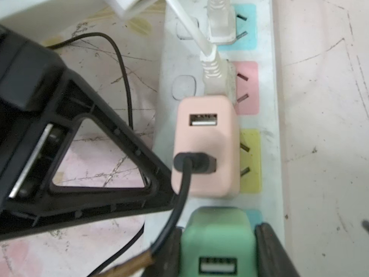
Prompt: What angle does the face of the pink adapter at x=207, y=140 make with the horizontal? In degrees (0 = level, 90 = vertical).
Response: 2 degrees.

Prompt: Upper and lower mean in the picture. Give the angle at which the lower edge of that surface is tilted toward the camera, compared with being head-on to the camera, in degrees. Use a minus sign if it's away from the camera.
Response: 11

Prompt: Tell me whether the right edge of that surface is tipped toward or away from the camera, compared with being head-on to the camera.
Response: Toward.

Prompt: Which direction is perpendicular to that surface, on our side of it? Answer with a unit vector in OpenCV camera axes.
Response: (-0.23, -0.19, -0.95)

